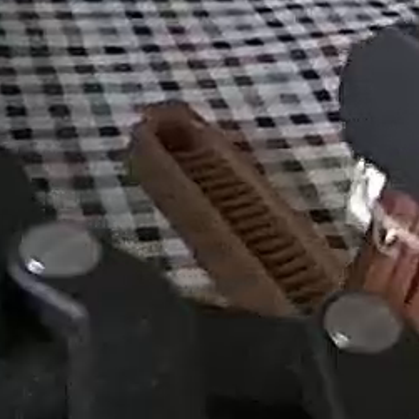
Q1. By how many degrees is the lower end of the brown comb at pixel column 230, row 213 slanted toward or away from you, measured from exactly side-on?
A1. toward by 33°

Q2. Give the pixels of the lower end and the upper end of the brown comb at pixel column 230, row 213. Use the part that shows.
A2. column 314, row 311 and column 143, row 115

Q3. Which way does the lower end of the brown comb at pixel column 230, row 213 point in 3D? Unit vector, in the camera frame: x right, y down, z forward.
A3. (0.55, 0.63, -0.56)

